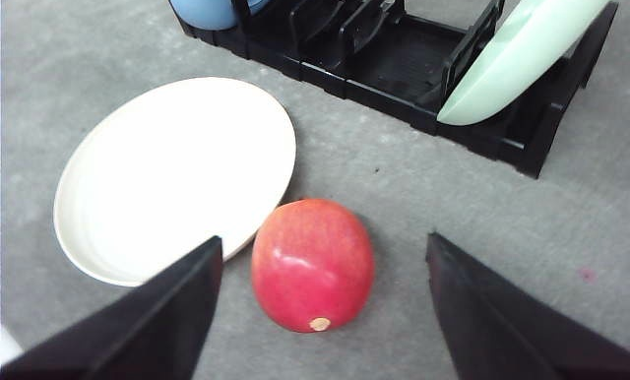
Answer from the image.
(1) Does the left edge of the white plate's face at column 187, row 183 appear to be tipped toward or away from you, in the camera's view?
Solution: Away from me
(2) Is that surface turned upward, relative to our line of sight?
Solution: Yes
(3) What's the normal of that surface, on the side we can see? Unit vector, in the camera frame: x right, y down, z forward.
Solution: [-0.18, -0.52, -0.84]
